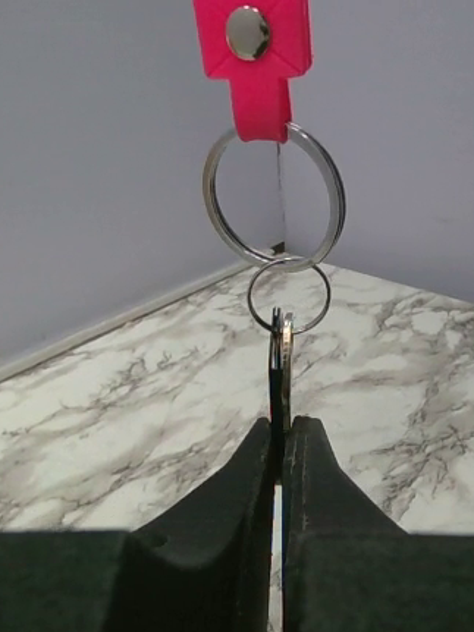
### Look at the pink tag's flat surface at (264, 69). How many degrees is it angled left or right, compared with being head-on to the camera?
5 deg left

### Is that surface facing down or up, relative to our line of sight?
down

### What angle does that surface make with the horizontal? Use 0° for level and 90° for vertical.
79 deg

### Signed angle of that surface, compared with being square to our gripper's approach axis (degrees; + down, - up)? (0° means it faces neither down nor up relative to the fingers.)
-8

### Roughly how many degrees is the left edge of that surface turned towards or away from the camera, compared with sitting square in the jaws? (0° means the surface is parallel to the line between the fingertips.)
1 deg away

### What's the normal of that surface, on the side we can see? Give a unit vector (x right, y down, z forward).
[-0.11, 0.62, -0.78]

